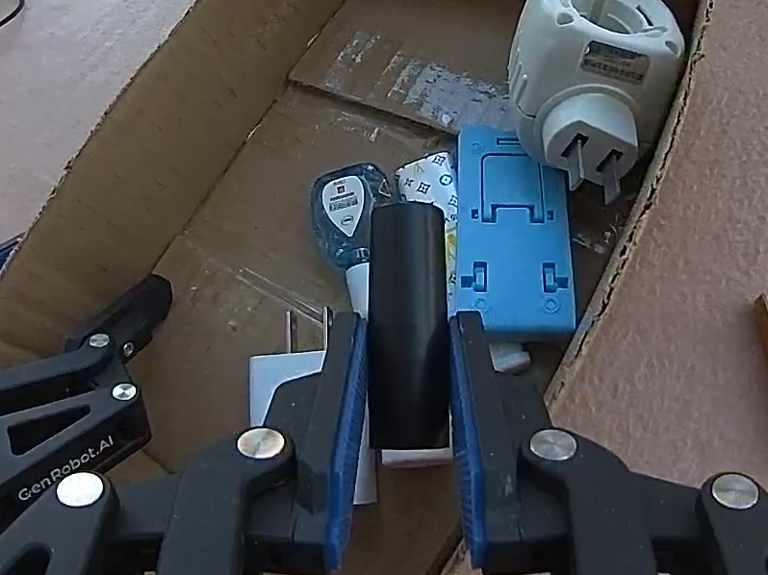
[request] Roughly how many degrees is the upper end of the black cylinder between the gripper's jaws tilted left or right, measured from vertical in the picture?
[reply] Left by 1°.
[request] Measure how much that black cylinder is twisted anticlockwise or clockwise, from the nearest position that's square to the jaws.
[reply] Anticlockwise by 2°.
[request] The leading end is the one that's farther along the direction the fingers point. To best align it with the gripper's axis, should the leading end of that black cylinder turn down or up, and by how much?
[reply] Turn it down by 48°.
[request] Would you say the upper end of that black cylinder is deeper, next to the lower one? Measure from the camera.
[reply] Yes.
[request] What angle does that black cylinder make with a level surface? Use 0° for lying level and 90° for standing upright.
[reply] 3°.
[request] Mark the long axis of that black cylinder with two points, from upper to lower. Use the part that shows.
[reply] (406,203) and (411,448)
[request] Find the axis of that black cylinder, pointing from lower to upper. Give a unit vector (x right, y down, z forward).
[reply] x=-0.01, y=-0.96, z=0.28
